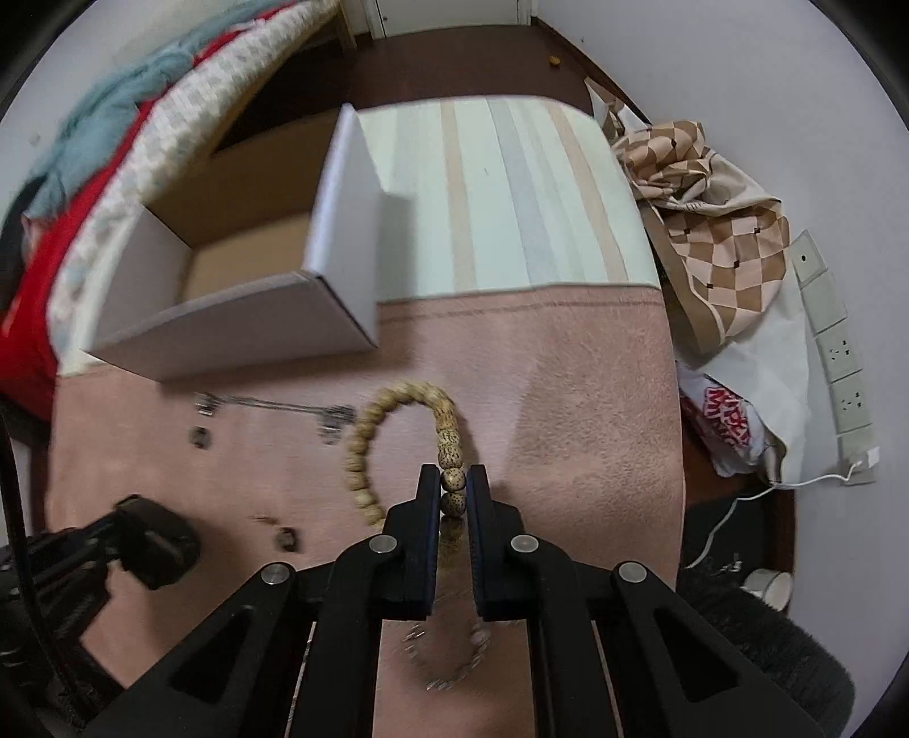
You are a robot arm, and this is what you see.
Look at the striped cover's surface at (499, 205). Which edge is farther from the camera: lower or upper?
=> Upper
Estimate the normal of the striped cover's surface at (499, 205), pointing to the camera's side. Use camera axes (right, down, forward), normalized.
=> x=-0.12, y=-0.29, z=-0.95
